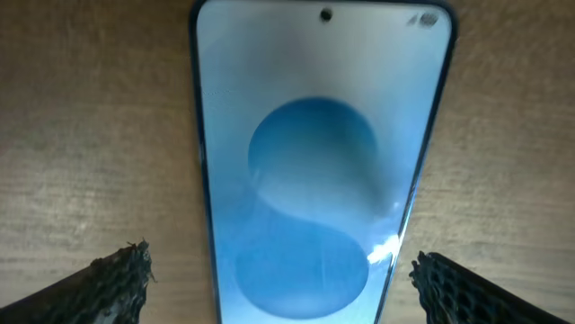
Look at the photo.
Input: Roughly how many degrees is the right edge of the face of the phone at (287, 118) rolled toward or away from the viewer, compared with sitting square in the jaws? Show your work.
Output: Normal (right, down, forward): x=0.02, y=0.39, z=-0.92
Line between the fingertips: x=1.00, y=0.01, z=0.00
Result: 1° away from the viewer
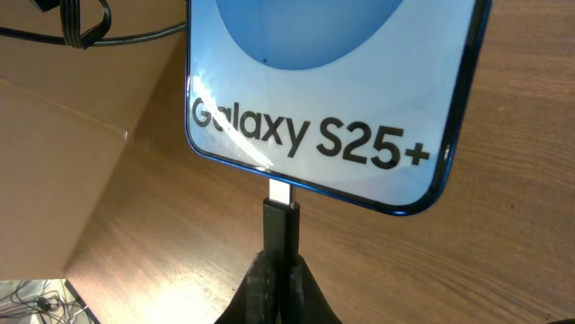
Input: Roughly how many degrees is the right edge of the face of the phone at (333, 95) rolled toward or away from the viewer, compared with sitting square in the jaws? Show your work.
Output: Normal (right, down, forward): x=-0.50, y=0.13, z=-0.85
Line between the fingertips: x=1.00, y=0.01, z=0.00
Result: 30° toward the viewer
